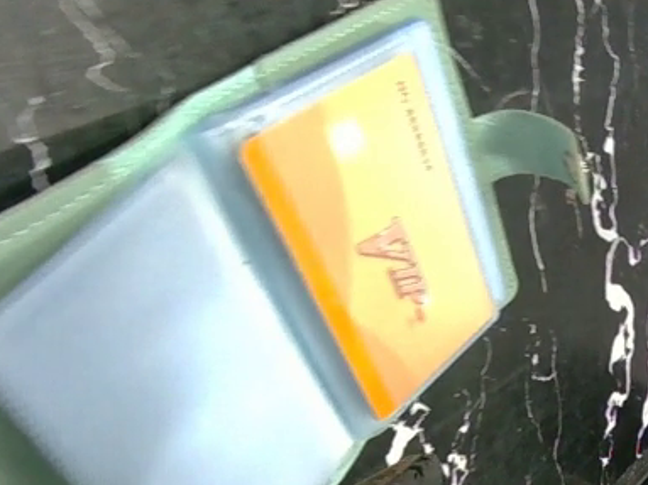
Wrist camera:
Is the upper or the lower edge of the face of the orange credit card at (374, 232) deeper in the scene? the lower edge
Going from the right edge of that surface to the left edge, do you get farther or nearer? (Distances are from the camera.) nearer
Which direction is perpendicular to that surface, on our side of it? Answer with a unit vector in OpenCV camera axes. [0.62, 0.16, -0.77]
